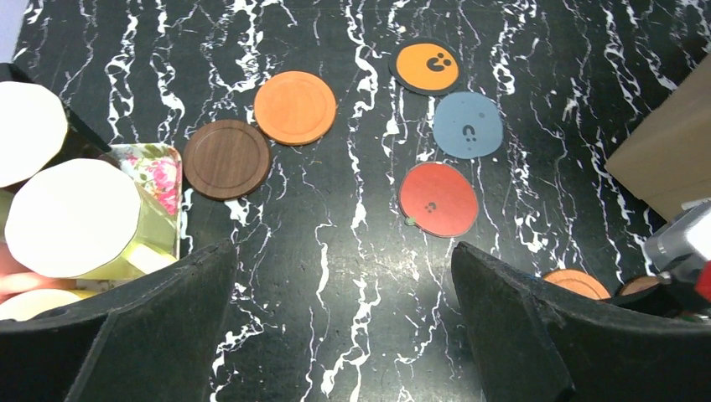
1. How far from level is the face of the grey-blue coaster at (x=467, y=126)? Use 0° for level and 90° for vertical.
0 degrees
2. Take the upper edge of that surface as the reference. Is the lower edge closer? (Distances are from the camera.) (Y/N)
Y
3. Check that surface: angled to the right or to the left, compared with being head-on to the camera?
to the right
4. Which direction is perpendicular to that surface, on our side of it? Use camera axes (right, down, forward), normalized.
(0.10, -0.27, -0.96)
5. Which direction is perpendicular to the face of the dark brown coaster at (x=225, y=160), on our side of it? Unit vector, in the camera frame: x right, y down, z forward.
(0.10, -0.28, -0.95)
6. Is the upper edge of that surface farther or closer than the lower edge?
farther
